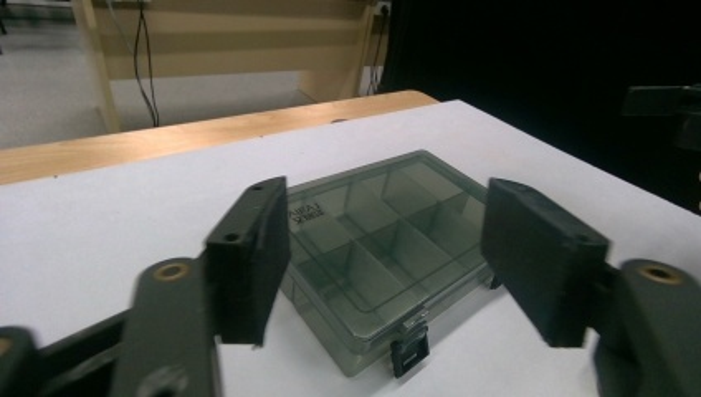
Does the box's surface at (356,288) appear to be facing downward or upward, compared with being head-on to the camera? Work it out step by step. Normal (right, down, forward): [0.14, -0.82, -0.56]
Result: Up
